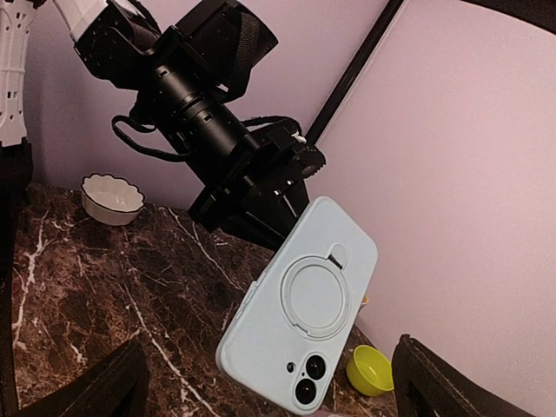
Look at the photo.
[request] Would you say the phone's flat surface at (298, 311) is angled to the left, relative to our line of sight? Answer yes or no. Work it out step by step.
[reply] Normal (right, down, forward): [0.50, -0.38, -0.78]
Result: no
